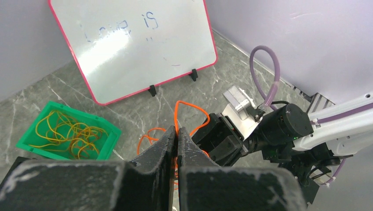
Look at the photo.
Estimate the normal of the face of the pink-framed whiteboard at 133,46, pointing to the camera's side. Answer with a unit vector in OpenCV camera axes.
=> (0.39, 0.20, -0.90)
